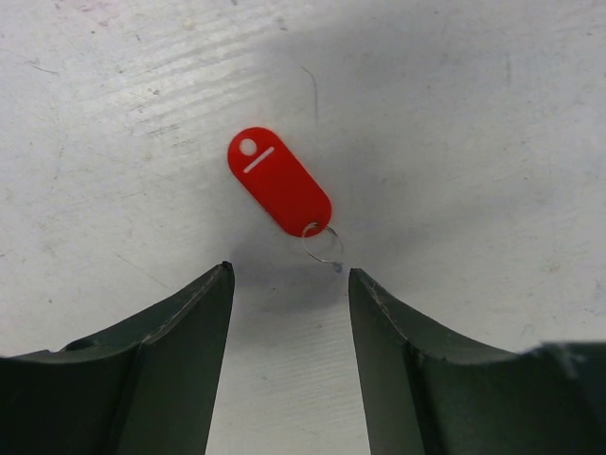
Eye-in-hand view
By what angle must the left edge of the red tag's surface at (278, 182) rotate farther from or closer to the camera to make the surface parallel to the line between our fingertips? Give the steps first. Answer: Normal (right, down, forward): [0.02, 0.35, -0.94]
Line between the fingertips: [1.00, 0.01, -0.01]
Result: turn it farther from the camera by 2 degrees
